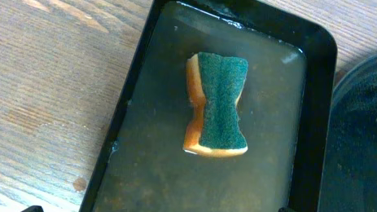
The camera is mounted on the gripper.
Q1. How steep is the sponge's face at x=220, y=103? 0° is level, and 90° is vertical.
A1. 5°

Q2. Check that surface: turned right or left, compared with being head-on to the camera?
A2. right

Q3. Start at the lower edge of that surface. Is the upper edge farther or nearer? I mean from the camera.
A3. farther

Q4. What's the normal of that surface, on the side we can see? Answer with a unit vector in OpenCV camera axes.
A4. (0.19, -0.27, -0.94)

